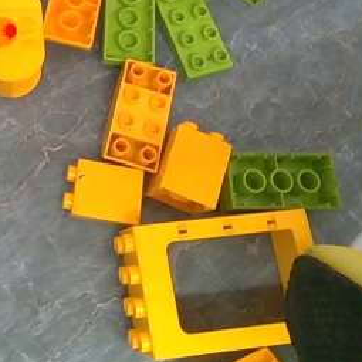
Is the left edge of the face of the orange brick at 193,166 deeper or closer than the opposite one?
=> Closer.
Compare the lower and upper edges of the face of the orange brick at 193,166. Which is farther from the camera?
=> Upper.
